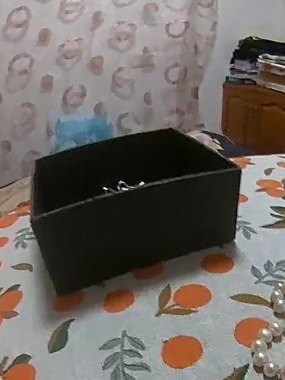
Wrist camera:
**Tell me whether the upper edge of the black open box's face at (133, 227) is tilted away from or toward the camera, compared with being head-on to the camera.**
toward the camera

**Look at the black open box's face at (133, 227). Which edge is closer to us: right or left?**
the left edge

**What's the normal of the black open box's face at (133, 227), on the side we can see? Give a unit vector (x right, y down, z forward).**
(0.29, 0.38, -0.88)

